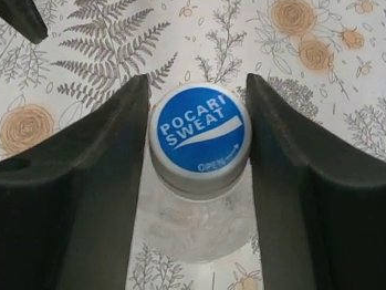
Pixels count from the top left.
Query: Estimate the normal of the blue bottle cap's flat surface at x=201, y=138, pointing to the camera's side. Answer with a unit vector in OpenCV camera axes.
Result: x=-0.02, y=-0.32, z=-0.95
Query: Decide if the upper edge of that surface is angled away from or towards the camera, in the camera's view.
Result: Away.
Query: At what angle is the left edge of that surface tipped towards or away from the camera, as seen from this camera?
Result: 0 degrees.
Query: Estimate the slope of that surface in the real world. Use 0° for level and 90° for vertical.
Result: 8 degrees.
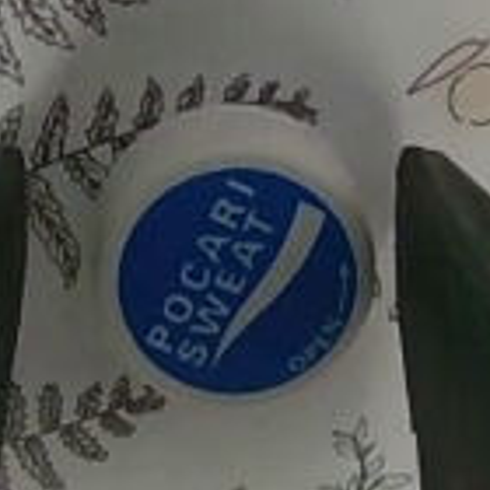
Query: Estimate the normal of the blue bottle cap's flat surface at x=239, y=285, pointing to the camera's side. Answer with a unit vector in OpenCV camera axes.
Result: x=0.07, y=0.32, z=-0.94
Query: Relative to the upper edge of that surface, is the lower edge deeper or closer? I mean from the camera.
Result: Deeper.
